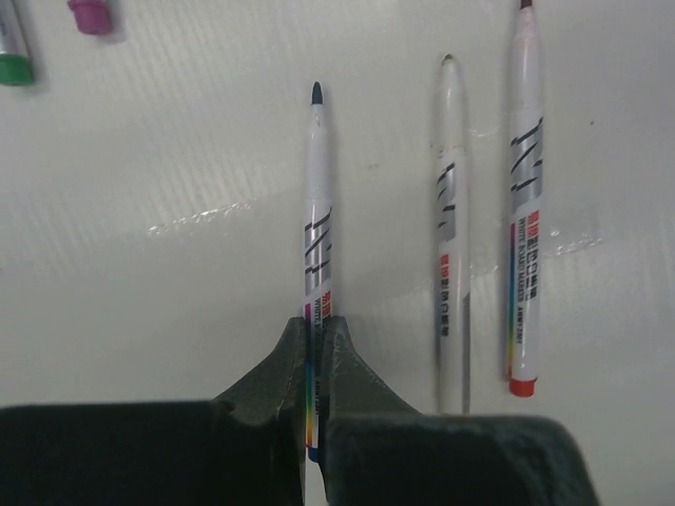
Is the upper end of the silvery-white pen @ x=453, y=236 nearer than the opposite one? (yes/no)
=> yes
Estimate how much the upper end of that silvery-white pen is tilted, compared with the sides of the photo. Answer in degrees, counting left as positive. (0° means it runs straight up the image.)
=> 1
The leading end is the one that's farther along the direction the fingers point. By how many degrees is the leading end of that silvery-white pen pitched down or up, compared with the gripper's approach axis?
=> up by 54°
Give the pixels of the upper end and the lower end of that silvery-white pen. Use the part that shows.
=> x=450, y=54 and x=454, y=412
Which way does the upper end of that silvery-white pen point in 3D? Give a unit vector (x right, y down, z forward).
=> x=-0.06, y=-0.98, z=-0.19
